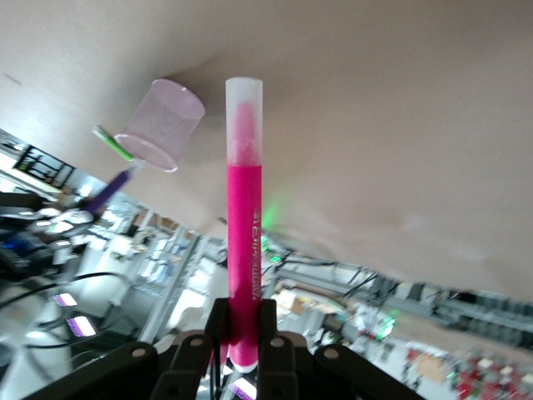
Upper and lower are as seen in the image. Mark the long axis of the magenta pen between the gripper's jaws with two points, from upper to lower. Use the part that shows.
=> (245, 78) and (244, 373)
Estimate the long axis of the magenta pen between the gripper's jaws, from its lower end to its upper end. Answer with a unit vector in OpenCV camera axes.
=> x=0.01, y=-1.00, z=-0.09
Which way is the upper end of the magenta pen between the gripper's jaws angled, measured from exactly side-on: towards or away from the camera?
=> towards the camera
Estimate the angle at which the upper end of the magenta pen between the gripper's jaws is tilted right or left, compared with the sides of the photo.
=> 0 deg
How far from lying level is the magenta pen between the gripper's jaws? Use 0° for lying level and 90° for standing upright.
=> 58 deg
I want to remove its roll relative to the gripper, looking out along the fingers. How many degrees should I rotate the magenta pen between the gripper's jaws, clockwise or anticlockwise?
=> turn it anticlockwise by 1 deg
